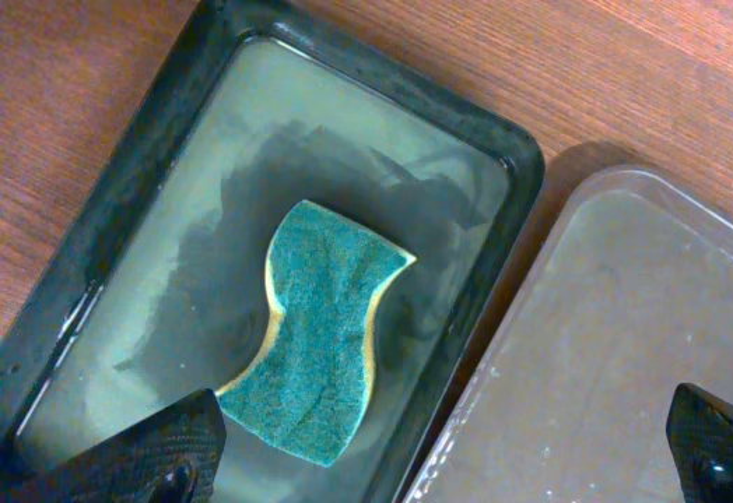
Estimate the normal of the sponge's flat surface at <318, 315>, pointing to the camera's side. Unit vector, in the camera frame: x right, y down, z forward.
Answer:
[-0.02, -0.01, -1.00]
